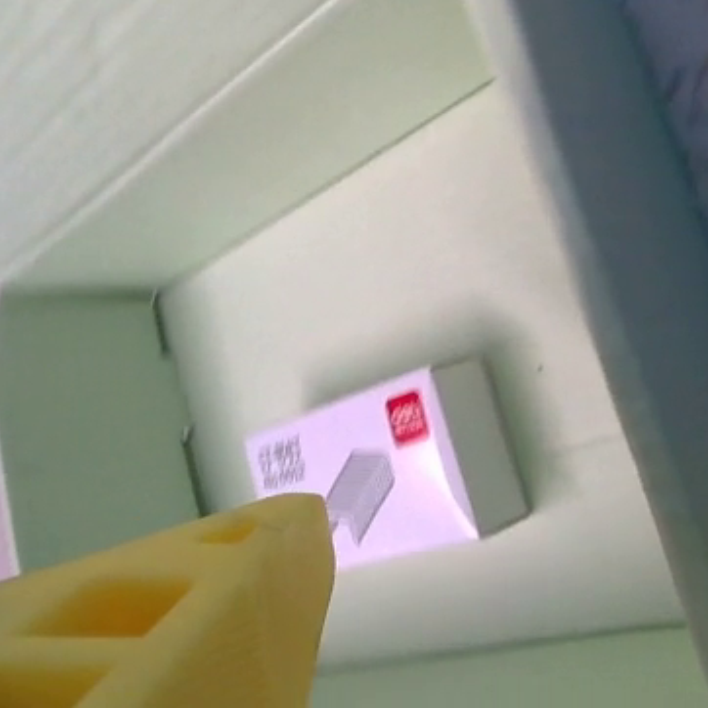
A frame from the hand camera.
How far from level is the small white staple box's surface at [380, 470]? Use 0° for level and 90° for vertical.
2 degrees

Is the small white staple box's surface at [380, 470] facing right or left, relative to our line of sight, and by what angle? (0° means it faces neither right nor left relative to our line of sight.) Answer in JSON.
{"direction": "left", "degrees": 45}

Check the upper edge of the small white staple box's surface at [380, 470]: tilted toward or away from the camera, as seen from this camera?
Toward

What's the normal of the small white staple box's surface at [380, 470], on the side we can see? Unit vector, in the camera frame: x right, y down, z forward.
(-0.72, 0.08, -0.69)

